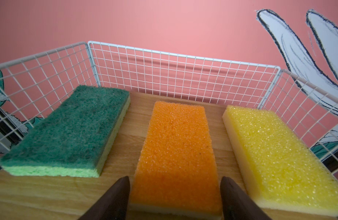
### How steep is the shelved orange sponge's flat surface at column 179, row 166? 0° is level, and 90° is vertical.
2 degrees

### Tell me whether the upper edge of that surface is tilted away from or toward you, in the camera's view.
Away

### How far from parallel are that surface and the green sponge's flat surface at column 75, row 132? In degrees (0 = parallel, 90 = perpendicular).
3 degrees

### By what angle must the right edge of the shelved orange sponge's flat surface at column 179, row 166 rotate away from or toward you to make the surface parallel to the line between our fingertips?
Turn it toward me by 5 degrees

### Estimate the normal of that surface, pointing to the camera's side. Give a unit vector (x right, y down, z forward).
[0.06, -0.77, -0.64]

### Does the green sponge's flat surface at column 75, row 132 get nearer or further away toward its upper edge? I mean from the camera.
Further away

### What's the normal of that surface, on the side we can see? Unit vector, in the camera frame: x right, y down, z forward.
[0.10, -0.78, -0.61]

